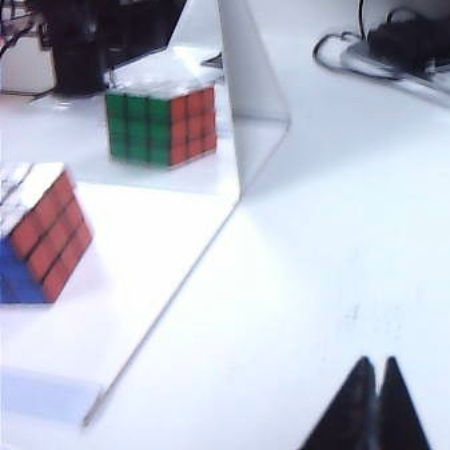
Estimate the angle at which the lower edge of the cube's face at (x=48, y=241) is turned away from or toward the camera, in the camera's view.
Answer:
away by 6 deg
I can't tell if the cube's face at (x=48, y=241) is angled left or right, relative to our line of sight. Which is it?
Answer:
right
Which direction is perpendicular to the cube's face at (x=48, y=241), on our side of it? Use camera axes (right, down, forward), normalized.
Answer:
x=0.95, y=0.03, z=-0.32
